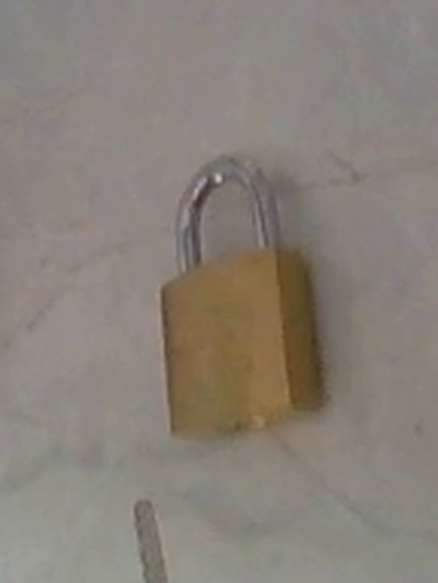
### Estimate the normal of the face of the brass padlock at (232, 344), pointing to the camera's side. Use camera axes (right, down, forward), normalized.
[-0.69, -0.14, -0.71]

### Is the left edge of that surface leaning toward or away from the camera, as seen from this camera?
Away.

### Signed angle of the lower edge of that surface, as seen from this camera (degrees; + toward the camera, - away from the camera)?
8

